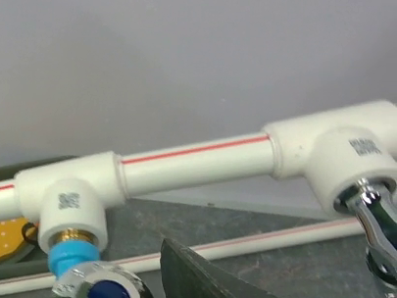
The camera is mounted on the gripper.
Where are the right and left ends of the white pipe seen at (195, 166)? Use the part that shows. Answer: (272, 151) and (124, 179)
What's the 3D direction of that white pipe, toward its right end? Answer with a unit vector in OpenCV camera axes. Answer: x=0.98, y=-0.18, z=0.12
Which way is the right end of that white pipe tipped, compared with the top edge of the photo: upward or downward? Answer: Upward
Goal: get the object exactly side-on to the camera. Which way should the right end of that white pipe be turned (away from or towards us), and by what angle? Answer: Turn it towards us by 6 degrees
